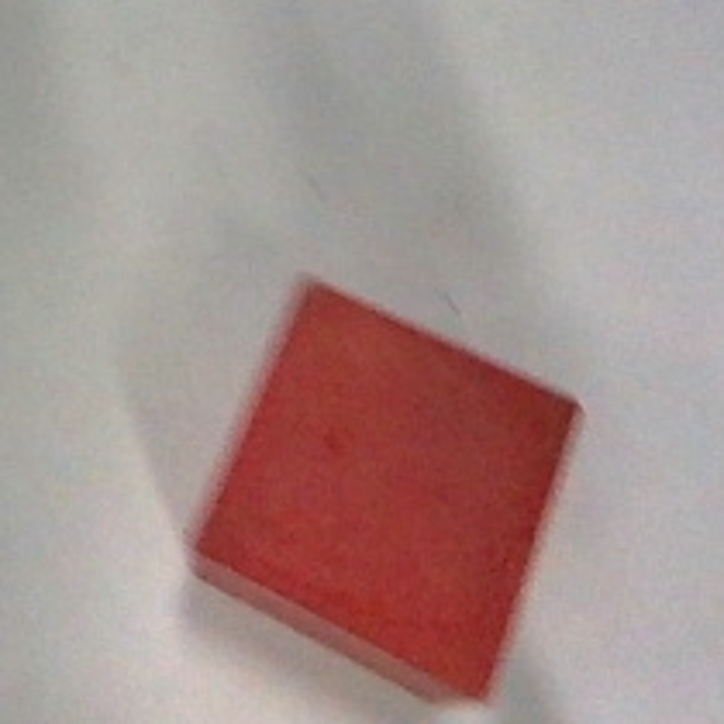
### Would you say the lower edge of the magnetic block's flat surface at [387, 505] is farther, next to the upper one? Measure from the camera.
no

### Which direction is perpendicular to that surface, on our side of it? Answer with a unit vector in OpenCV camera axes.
(-0.02, -0.38, -0.92)

